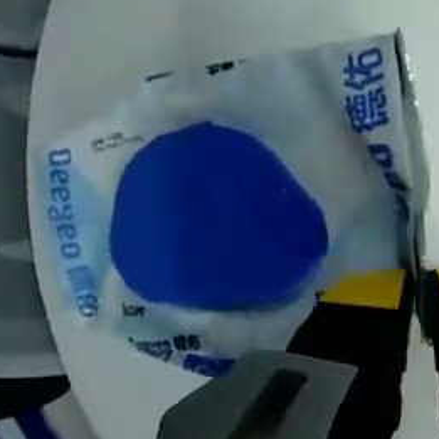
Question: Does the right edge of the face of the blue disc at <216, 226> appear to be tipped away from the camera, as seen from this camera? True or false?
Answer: false

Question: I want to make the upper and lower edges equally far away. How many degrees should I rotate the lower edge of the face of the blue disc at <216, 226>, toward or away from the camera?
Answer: turn it toward the camera by 3°

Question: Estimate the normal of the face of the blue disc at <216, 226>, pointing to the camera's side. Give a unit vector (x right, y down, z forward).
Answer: [-0.48, 0.02, -0.88]

